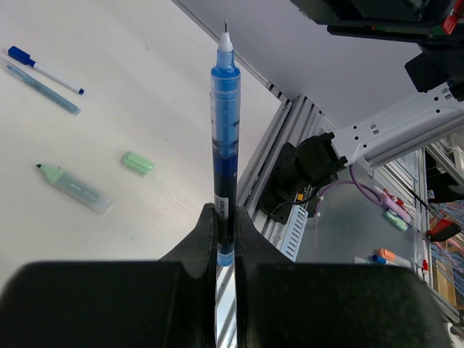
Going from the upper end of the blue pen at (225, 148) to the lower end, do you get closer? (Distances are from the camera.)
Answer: no
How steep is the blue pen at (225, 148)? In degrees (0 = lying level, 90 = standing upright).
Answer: 53 deg
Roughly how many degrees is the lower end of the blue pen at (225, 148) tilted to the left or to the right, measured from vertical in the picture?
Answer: 0 deg
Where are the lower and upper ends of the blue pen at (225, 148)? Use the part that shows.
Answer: (226, 265) and (225, 22)
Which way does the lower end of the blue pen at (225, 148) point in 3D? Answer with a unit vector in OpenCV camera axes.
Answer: (-0.01, 0.74, 0.67)
